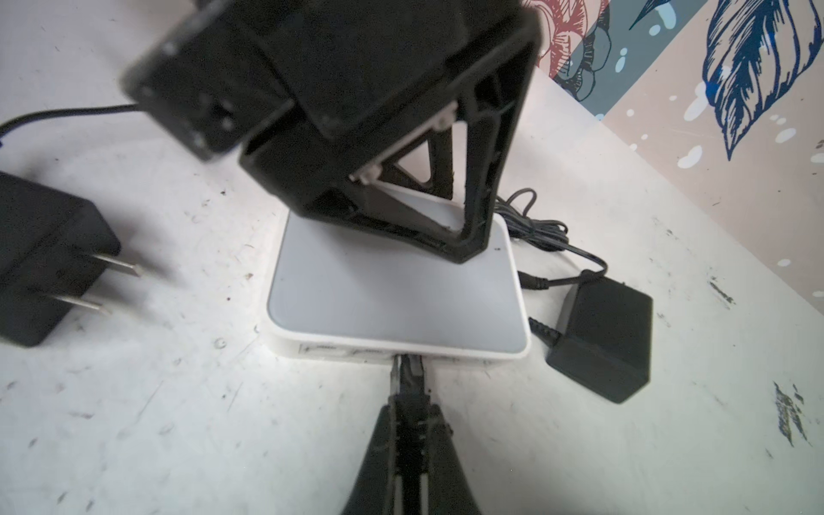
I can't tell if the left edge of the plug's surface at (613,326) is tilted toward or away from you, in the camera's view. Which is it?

Toward

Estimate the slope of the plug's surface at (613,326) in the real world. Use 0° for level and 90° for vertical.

9 degrees

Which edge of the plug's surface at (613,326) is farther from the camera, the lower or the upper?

Upper

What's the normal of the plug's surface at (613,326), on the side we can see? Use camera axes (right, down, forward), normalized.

(0.22, -0.54, -0.81)

